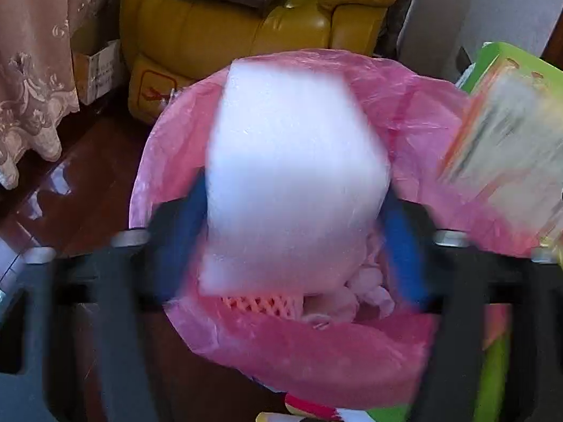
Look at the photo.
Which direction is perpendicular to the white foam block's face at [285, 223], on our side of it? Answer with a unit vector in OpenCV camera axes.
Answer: [0.04, 0.67, -0.74]
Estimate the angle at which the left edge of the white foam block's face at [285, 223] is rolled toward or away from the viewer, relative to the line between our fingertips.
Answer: 4° toward
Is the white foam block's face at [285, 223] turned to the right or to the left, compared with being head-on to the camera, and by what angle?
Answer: 4° right
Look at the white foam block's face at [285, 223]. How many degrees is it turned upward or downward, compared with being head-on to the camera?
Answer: 44° down
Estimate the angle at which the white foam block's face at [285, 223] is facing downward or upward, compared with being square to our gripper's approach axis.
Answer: 7° down
